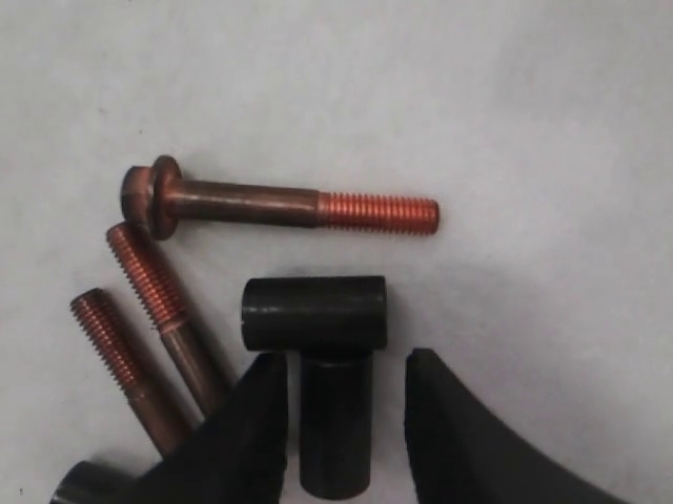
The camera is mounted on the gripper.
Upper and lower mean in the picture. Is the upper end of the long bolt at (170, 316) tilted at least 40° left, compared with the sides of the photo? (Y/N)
N
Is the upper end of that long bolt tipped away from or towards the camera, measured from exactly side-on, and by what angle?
towards by 2°
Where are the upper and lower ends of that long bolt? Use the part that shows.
(121, 223) and (219, 409)
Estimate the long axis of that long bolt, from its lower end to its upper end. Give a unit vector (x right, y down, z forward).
x=-0.46, y=-0.89, z=-0.06
